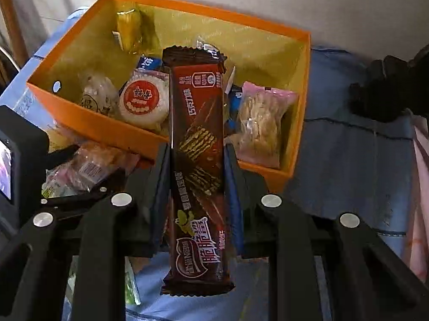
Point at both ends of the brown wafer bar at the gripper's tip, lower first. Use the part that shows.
(195, 295) and (197, 46)
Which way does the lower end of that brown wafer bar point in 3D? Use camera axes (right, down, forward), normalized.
[0.01, 1.00, -0.06]
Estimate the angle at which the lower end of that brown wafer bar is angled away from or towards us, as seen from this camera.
Towards by 1 degree
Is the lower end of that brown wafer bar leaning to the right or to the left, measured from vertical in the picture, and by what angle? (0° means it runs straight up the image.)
0 degrees
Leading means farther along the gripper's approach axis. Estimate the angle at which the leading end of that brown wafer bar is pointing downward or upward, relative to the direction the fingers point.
Up by 55 degrees
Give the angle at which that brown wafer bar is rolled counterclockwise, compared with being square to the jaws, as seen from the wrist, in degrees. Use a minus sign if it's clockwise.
0
